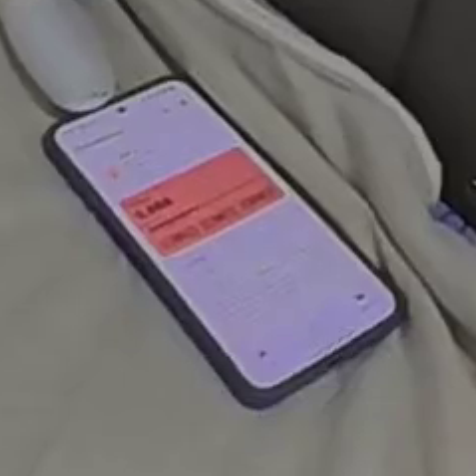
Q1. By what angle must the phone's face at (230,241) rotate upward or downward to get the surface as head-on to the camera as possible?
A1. turn it 41 degrees downward

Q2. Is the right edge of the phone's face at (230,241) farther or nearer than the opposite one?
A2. farther

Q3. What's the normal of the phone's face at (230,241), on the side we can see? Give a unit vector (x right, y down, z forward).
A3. [0.17, -0.65, -0.74]

